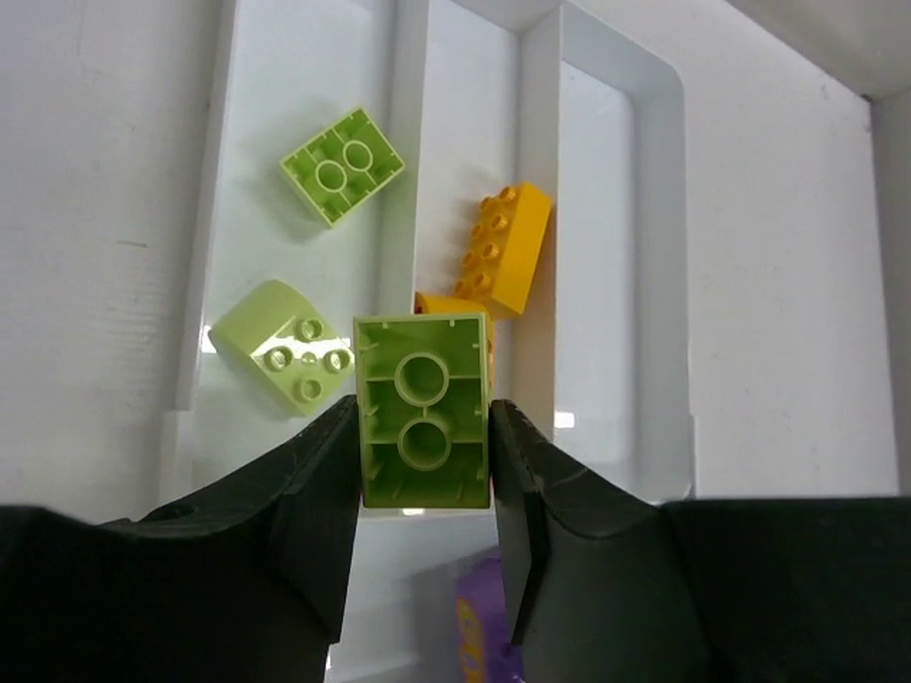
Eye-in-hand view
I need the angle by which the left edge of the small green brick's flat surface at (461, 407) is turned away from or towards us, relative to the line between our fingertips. 8 degrees away from us
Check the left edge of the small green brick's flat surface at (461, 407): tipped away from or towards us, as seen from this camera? away from us
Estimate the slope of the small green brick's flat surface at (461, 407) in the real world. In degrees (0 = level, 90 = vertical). 43 degrees
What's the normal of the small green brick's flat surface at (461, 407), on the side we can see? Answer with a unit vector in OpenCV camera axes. x=-0.15, y=0.02, z=-0.99
